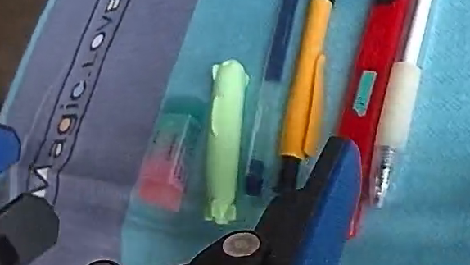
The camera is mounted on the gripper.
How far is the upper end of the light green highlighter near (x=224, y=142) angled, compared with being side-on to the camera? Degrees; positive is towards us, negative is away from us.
-19
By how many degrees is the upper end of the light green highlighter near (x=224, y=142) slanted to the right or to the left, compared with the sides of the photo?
Right by 4°
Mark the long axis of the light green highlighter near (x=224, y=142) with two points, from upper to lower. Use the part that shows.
(x=232, y=59) and (x=220, y=226)
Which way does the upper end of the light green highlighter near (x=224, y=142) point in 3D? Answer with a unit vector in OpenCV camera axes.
(0.08, -0.94, 0.34)
